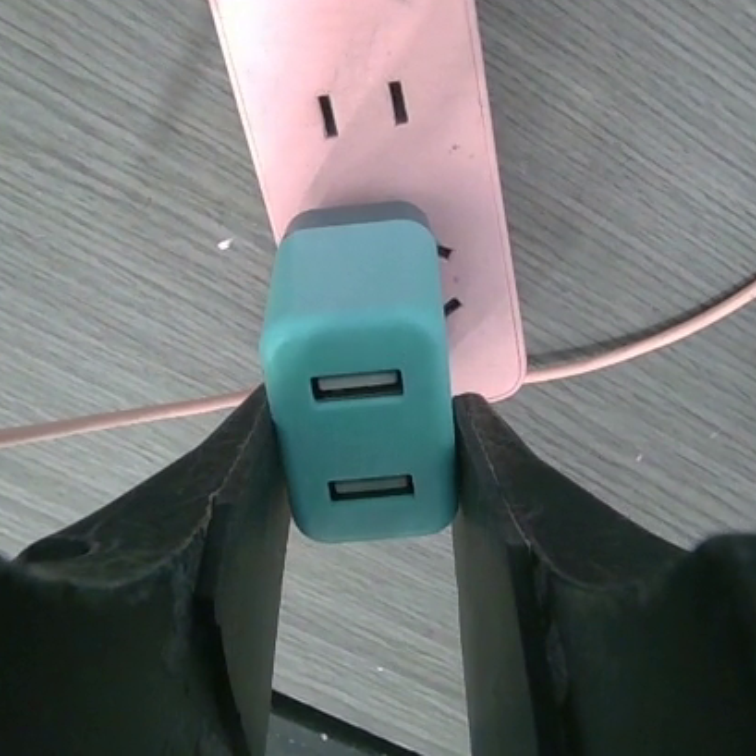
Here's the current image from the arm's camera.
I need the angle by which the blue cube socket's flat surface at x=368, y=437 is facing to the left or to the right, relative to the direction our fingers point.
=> Right by 1 degree
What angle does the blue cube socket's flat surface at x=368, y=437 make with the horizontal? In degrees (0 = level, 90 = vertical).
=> 5 degrees
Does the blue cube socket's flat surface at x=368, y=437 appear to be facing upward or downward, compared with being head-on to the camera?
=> Down
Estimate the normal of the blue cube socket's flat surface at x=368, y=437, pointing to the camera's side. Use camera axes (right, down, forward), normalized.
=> (0.00, 0.49, -0.87)
